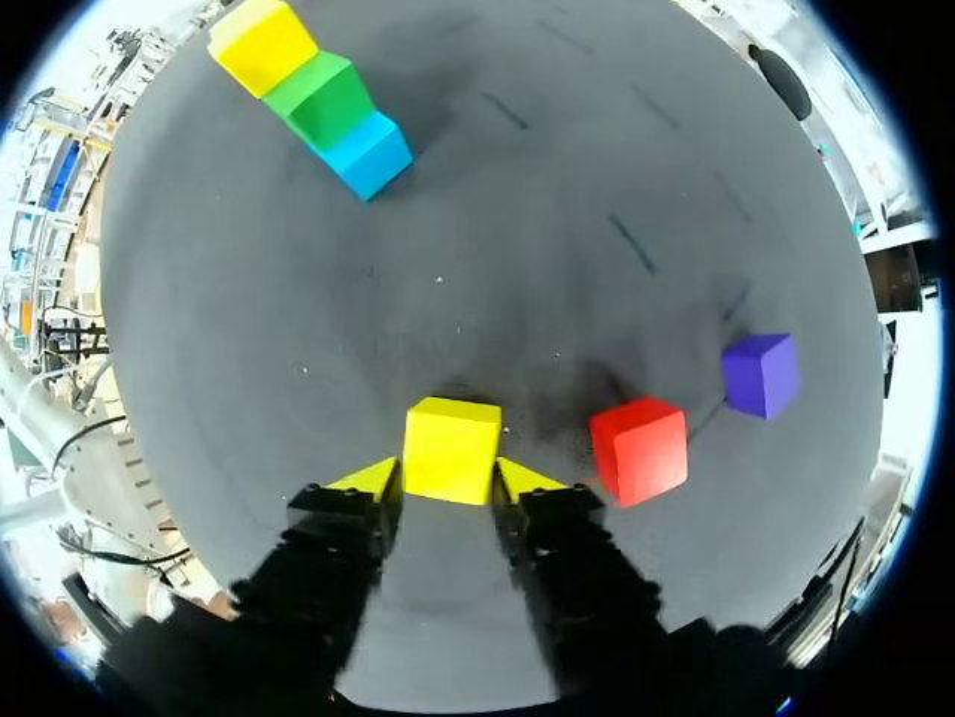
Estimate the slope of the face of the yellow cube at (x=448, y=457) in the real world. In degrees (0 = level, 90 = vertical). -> 2 deg
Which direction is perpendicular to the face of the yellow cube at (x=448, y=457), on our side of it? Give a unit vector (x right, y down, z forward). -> [-0.01, 0.04, -1.00]
